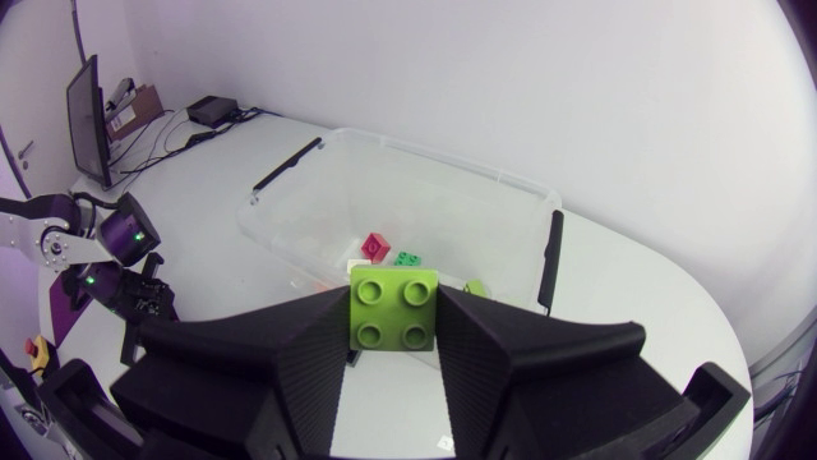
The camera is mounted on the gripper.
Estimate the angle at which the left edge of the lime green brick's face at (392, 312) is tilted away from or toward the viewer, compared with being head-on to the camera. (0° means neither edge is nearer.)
0°

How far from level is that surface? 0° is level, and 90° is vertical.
42°

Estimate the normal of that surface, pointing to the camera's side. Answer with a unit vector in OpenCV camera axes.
[0.06, 0.00, -1.00]

